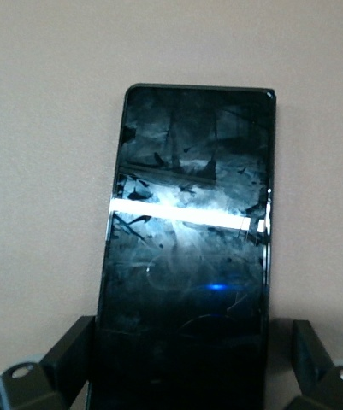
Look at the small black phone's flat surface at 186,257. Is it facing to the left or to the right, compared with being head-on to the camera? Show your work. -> Normal (right, down, forward): (-0.18, -0.18, -0.97)
Result: Left
